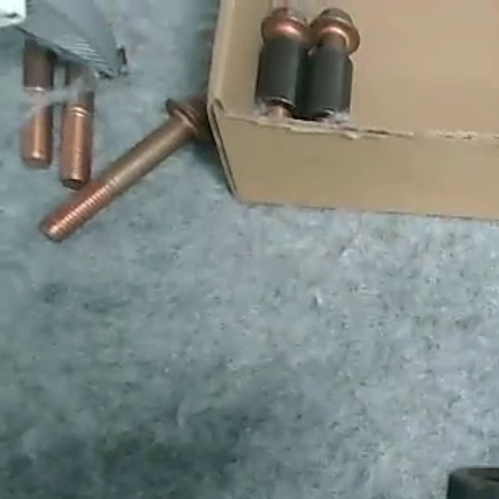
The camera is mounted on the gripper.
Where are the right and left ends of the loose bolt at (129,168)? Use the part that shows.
(209,103) and (46,235)
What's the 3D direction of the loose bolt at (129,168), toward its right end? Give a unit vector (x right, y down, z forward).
[0.69, -0.68, 0.26]
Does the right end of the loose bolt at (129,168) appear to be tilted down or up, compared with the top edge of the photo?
Up
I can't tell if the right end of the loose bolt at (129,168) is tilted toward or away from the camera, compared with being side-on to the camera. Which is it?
Away
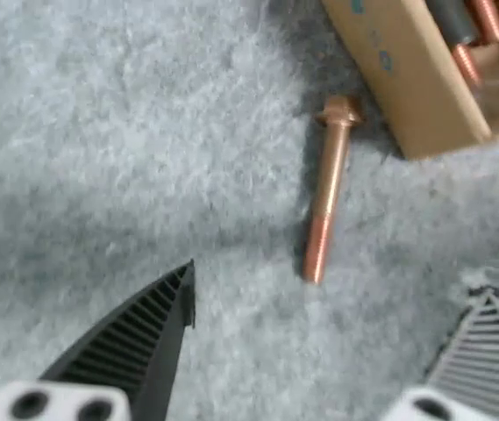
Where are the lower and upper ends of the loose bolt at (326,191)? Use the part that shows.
(309,283) and (345,95)
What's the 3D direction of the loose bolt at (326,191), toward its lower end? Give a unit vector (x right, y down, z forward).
[-0.18, 0.98, 0.05]
